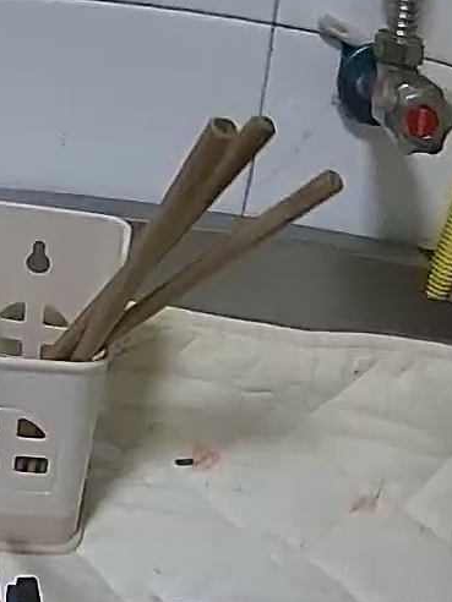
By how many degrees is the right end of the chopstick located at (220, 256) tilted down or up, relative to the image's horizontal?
up by 35°

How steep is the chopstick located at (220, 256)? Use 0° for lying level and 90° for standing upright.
52°

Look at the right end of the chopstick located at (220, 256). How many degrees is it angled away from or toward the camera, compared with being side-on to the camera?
toward the camera by 36°

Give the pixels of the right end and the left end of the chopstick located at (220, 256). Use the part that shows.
(338, 174) and (101, 339)

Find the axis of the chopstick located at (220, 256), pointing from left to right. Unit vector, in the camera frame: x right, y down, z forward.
[0.69, -0.43, -0.58]

